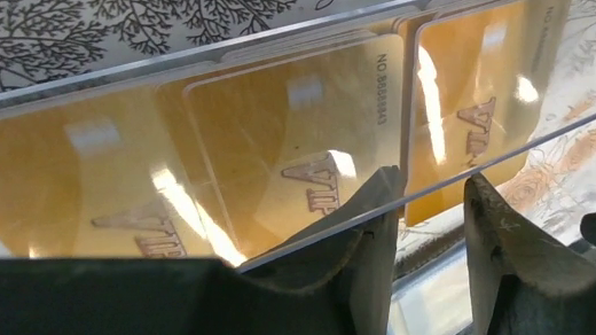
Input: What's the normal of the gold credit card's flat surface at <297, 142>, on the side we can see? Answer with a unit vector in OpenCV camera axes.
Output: [0.28, 0.46, -0.84]
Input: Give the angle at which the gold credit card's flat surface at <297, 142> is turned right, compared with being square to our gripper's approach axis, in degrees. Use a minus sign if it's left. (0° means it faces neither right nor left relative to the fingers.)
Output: 32
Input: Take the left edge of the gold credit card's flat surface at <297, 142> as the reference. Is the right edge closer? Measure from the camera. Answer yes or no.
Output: No
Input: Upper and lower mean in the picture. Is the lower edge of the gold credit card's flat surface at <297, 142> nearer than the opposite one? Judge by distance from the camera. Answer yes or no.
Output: No
